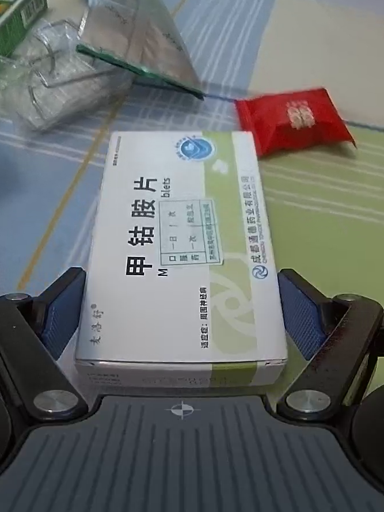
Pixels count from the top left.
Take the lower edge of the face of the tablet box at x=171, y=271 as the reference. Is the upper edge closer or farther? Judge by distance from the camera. farther
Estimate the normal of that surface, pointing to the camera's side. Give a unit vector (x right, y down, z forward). (0.01, -0.53, -0.85)
